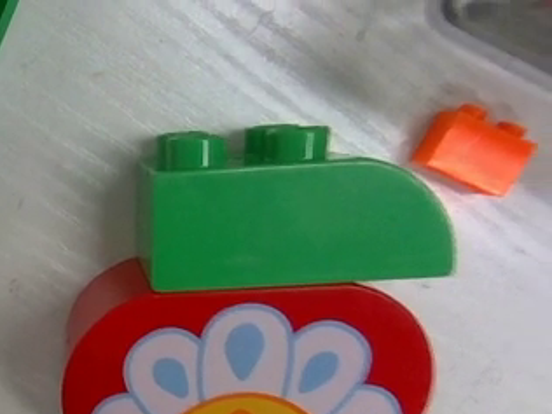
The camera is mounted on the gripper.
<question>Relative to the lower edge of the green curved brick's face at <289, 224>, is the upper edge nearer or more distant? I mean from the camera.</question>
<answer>nearer</answer>
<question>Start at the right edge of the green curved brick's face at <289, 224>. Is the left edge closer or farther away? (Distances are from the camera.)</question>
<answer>closer</answer>
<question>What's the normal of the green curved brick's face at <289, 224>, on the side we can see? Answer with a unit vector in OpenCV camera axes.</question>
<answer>[0.26, 0.11, -0.96]</answer>
